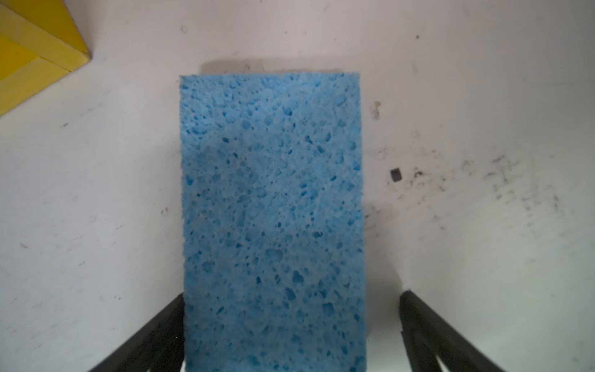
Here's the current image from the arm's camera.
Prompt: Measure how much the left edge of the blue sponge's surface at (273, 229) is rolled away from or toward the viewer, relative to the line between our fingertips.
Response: 1 degree away from the viewer

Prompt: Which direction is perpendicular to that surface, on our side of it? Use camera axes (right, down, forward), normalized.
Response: x=0.00, y=0.00, z=-1.00

